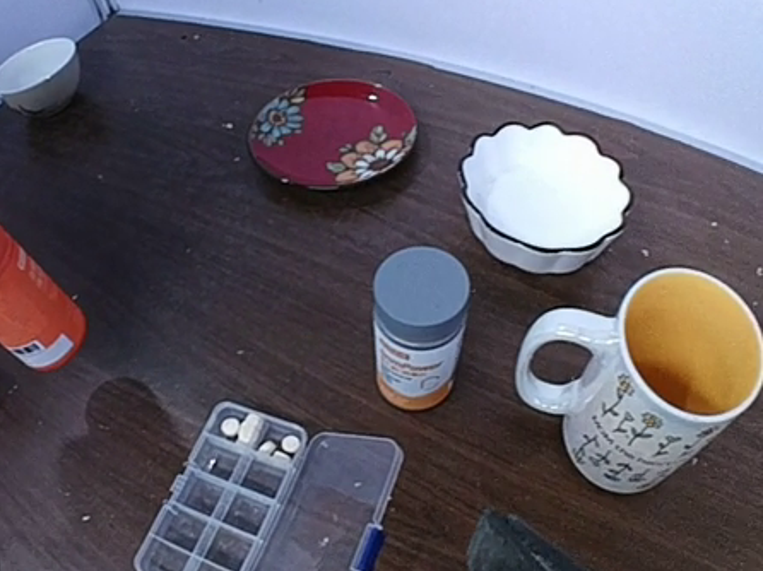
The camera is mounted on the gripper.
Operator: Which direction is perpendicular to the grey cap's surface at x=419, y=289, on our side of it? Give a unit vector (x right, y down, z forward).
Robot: x=-0.04, y=-0.59, z=-0.81
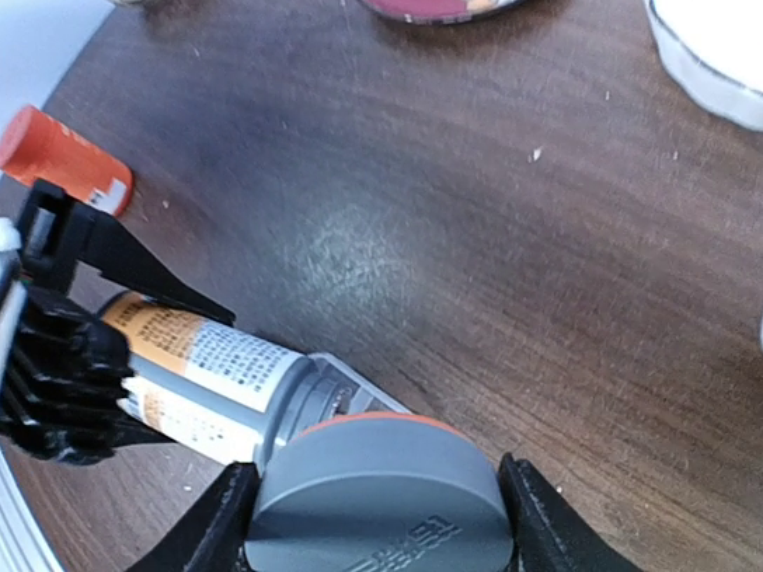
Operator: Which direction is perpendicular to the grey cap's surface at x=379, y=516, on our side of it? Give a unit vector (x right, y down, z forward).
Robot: x=0.00, y=0.28, z=-0.96
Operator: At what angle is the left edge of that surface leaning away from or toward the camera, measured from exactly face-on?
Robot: 0°
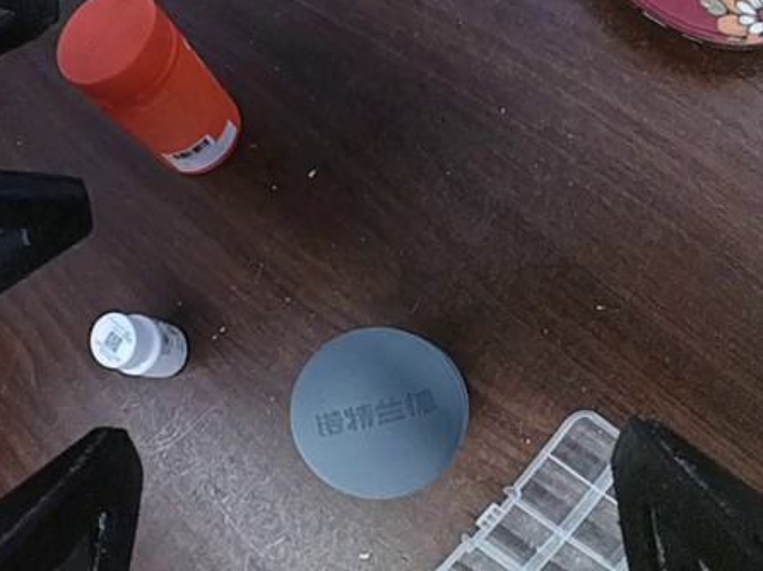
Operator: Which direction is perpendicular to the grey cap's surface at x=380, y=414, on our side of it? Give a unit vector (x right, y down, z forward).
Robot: x=-0.14, y=-0.18, z=-0.97
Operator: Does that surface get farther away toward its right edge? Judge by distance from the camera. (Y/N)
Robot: N
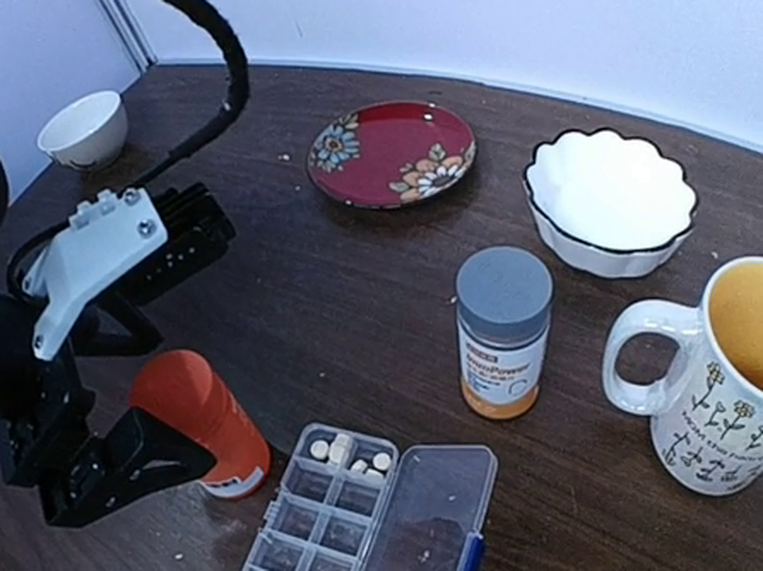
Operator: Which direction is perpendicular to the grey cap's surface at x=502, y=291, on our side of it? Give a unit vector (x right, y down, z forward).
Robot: x=-0.16, y=-0.64, z=-0.76
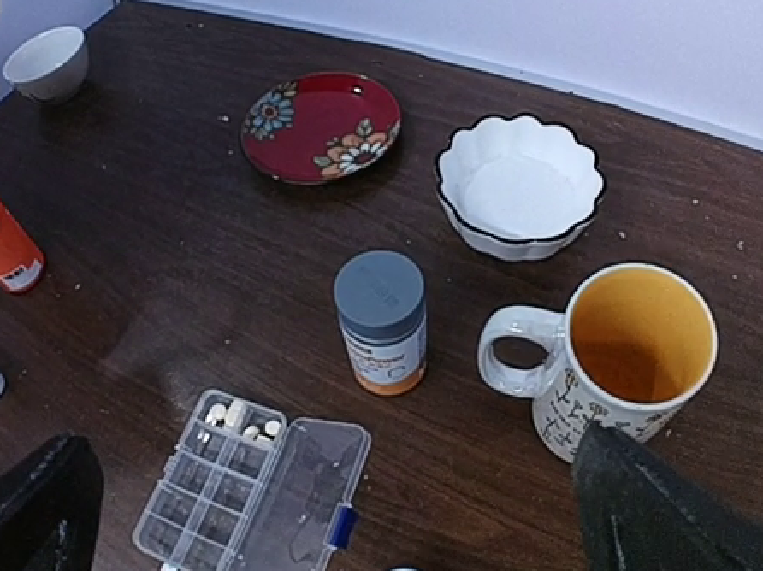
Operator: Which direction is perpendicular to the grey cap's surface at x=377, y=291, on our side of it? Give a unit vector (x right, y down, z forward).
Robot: x=-0.09, y=-0.54, z=-0.84
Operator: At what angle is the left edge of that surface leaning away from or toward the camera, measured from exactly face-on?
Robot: away from the camera by 6°
